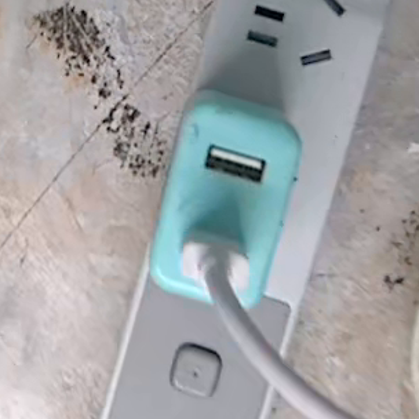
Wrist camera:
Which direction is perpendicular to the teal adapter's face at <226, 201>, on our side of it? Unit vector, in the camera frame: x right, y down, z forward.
x=0.09, y=0.19, z=-0.98
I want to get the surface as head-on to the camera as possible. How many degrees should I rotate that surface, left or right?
turn it 6° left
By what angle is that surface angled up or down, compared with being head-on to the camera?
11° down
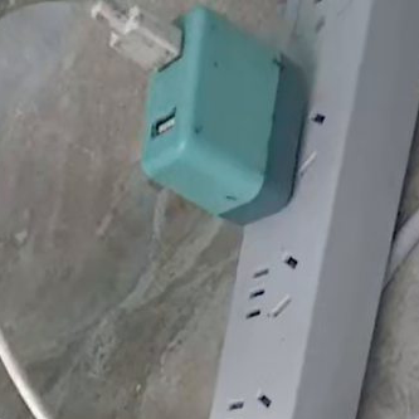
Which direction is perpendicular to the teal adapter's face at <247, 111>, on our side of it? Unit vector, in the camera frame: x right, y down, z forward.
x=0.63, y=-0.23, z=-0.74
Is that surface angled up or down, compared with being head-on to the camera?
up
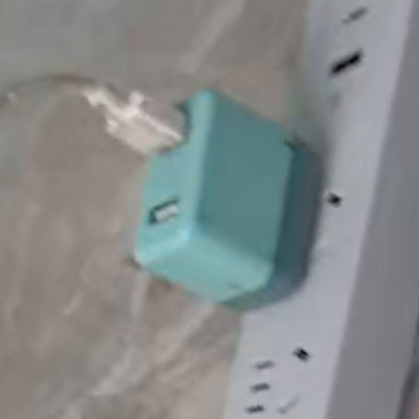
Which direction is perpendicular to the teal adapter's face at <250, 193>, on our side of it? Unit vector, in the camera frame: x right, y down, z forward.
x=0.68, y=-0.28, z=-0.68
